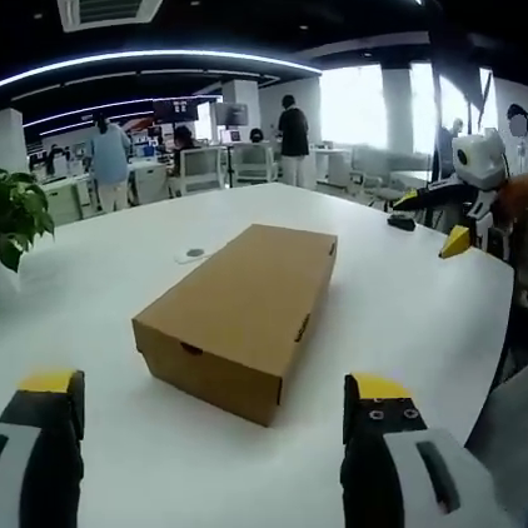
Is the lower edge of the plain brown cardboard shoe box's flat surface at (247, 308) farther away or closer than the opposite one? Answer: closer
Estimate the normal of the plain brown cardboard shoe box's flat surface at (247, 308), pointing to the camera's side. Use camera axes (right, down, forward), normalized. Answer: (0.00, -0.88, -0.47)
